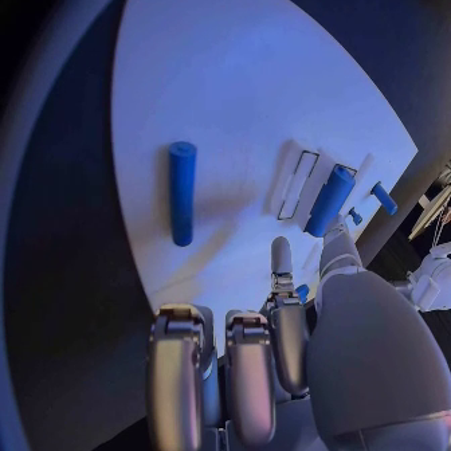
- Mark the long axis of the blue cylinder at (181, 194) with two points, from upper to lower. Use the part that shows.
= (184, 141) and (183, 246)
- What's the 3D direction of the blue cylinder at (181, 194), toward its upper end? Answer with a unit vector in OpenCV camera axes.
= x=0.12, y=-0.76, z=-0.64
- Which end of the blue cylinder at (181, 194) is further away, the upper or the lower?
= lower
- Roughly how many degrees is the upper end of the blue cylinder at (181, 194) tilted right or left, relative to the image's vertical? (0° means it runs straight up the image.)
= 0°
